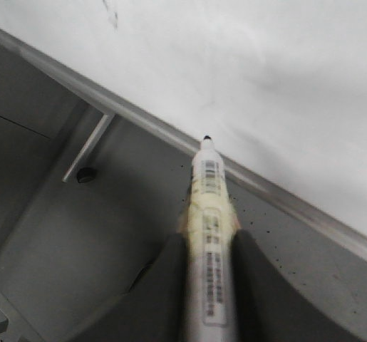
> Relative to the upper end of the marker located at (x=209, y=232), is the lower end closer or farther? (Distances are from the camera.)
Closer.
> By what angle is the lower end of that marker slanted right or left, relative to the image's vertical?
Right by 1°.
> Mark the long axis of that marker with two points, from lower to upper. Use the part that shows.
(x=210, y=341) and (x=208, y=136)
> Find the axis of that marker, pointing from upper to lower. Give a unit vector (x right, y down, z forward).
x=-0.05, y=0.53, z=-0.85
